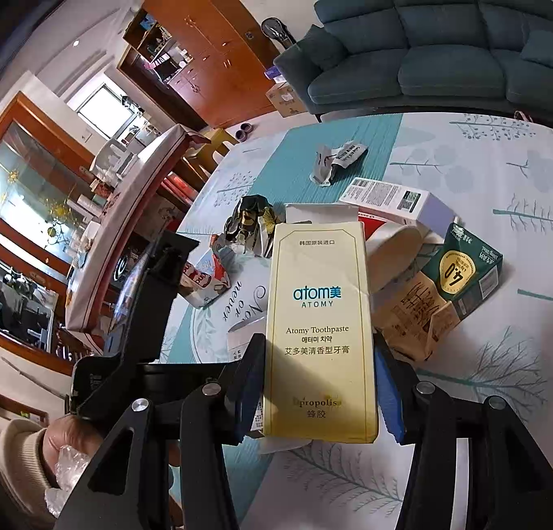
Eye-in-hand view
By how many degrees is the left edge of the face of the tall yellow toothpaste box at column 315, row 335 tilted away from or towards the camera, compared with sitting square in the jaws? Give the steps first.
Normal (right, down, forward): [-0.23, -0.48, -0.85]
Line between the fingertips: [0.99, 0.00, -0.16]
Result: Away from the camera by 5°
